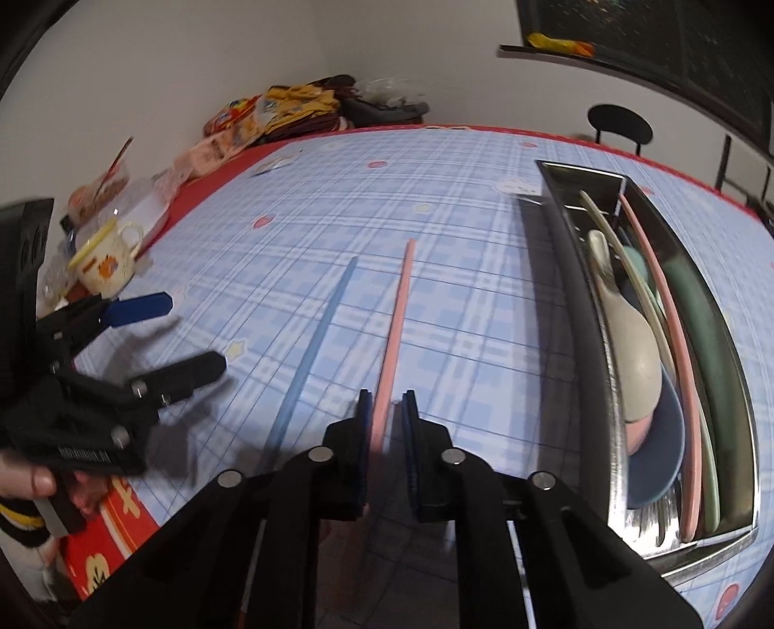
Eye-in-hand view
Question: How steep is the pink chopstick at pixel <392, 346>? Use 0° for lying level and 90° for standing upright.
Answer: 1°.

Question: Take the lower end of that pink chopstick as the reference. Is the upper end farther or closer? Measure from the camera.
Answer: Farther.

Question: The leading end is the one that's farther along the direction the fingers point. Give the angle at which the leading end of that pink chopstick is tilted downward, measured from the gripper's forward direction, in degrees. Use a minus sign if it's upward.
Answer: -36

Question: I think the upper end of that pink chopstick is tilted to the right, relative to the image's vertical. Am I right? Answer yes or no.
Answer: Yes.

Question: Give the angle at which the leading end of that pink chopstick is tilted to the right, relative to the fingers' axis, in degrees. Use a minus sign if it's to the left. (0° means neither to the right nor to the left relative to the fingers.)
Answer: 11

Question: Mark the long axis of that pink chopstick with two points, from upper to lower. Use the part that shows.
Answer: <411, 238> and <373, 453>

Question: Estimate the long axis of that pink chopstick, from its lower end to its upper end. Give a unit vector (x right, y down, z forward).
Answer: [0.16, -0.75, 0.64]

